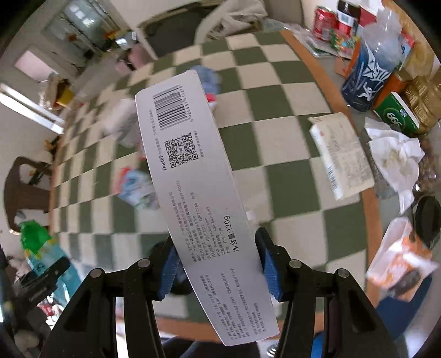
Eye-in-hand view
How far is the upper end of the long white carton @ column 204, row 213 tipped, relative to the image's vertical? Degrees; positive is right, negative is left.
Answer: -20
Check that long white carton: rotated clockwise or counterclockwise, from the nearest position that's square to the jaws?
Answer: counterclockwise
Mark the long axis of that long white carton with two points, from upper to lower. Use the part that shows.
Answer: column 162, row 77 and column 256, row 342
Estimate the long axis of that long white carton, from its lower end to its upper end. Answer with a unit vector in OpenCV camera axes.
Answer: [-0.32, -0.94, 0.05]
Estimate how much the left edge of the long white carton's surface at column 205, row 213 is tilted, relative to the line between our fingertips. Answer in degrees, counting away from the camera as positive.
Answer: 2
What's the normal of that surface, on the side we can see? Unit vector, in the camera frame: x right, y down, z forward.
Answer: [-0.02, -0.05, -1.00]
